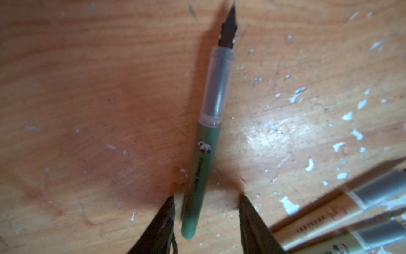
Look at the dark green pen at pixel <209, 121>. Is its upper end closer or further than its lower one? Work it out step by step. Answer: Ends: upper <233, 3>; lower <186, 238>
Axis, lower to upper (right, down, forward): x=0.18, y=-0.93, z=-0.33
Result: Closer
